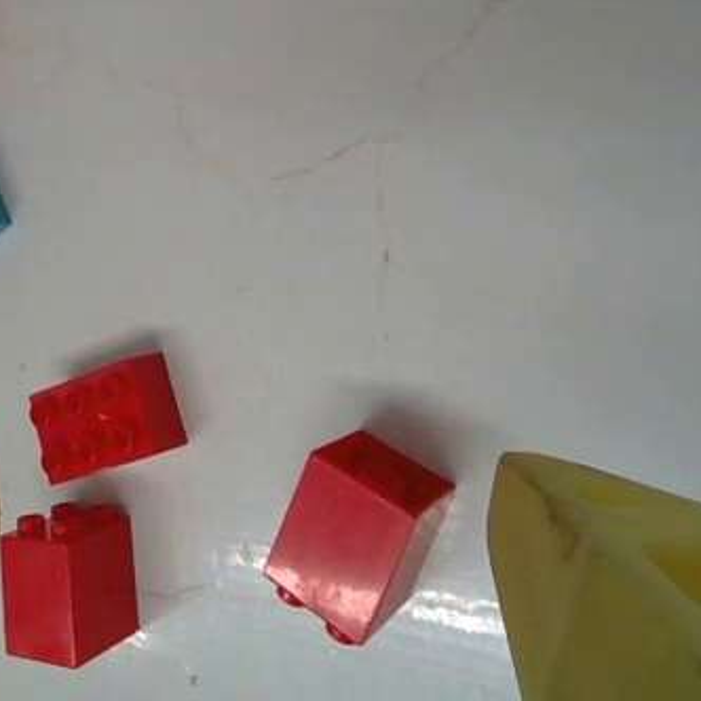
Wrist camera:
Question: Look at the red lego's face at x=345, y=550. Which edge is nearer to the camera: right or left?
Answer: Right.

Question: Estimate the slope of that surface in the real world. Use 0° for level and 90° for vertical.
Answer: 0 degrees.

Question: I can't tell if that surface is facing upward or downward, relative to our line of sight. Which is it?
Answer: Down.

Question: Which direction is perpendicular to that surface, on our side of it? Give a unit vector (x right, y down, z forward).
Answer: (-0.41, 0.11, -0.90)

